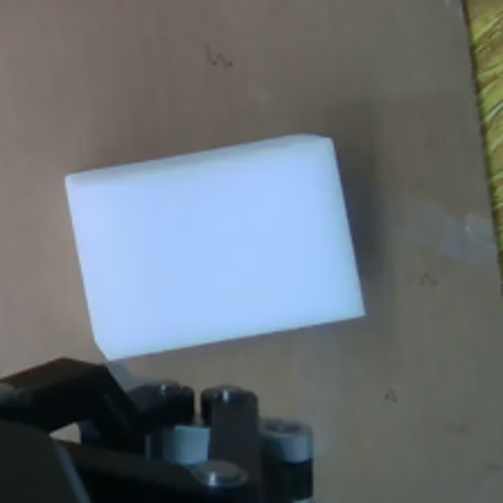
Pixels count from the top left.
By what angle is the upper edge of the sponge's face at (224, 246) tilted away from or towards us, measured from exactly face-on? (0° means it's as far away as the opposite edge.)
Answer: 7° towards
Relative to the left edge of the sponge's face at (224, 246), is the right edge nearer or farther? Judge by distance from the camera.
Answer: farther
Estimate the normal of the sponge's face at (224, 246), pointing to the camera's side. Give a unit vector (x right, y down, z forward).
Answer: [0.25, 0.12, -0.96]
